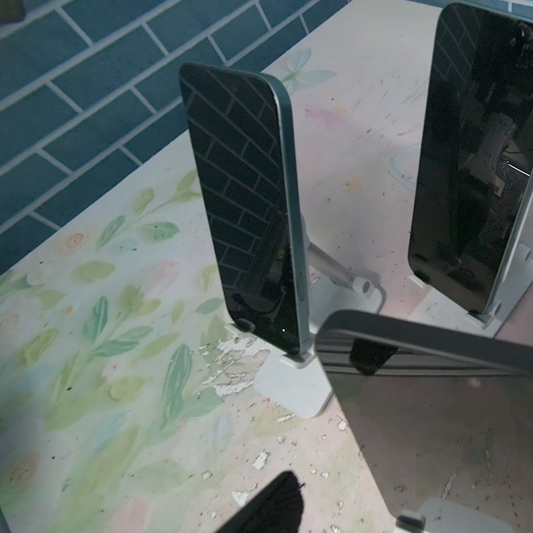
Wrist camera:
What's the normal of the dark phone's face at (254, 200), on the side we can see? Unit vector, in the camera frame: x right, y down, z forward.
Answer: (-0.77, 0.34, -0.55)
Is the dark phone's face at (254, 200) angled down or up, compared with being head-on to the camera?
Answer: down
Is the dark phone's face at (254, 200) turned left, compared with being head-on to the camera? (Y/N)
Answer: Y
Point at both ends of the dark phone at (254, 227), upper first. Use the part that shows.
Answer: (228, 68) and (275, 360)
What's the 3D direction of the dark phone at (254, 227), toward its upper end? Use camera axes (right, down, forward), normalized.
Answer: (-0.11, -0.90, -0.42)
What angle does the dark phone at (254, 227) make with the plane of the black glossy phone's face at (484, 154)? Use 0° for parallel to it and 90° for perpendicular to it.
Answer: 6 degrees
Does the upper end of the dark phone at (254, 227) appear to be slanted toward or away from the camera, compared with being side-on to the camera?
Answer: toward
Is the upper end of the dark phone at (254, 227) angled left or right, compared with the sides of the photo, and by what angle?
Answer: 9 degrees left
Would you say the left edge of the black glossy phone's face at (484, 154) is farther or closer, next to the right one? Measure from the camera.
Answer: farther
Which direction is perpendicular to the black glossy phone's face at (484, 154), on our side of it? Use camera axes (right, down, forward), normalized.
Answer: (-0.87, 0.37, -0.32)
